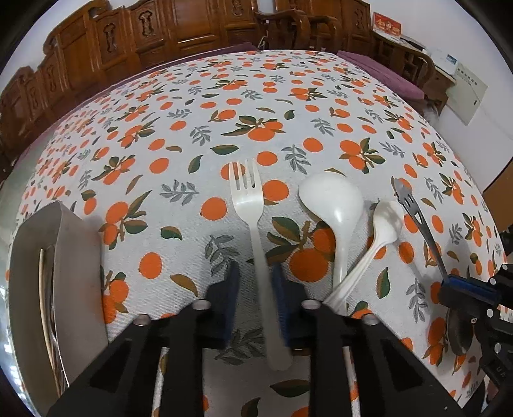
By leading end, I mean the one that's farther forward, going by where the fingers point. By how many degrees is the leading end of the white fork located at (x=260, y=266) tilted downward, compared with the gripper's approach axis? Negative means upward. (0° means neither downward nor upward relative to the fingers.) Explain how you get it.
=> Ends: upper (x=241, y=160); lower (x=279, y=371)
Axis, lower to upper (right, down, forward): [-0.16, -0.84, 0.52]
Fingers: [-0.01, -0.22, 0.98]
Result: -46
